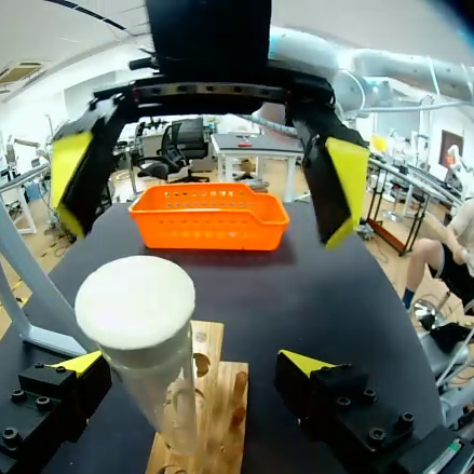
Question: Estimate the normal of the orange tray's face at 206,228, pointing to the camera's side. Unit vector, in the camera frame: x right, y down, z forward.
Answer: (0.01, 0.65, -0.76)

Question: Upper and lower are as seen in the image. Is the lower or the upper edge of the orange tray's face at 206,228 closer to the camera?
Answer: upper

